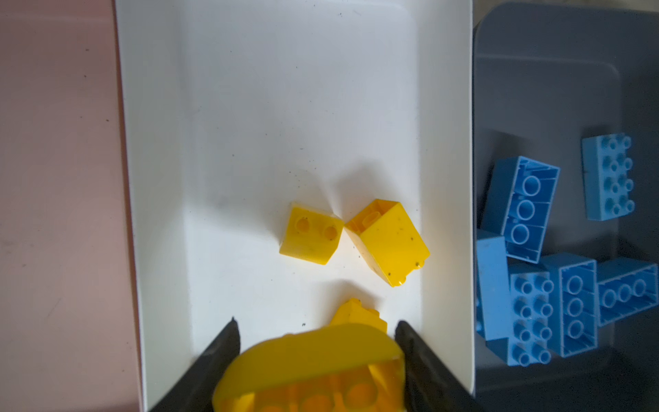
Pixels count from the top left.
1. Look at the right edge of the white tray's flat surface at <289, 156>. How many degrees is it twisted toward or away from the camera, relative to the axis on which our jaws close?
7° away
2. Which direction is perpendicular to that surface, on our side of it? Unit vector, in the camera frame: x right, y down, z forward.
x=0.19, y=0.06, z=-0.98
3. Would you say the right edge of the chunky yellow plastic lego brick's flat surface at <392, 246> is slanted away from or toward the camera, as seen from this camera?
away
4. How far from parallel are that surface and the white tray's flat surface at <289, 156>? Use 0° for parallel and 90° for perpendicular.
3°
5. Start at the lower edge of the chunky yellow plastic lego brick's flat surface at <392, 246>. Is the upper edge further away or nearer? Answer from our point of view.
nearer
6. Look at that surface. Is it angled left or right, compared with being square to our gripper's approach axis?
right
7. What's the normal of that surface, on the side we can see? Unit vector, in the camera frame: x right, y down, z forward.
x=0.22, y=0.10, z=-0.97
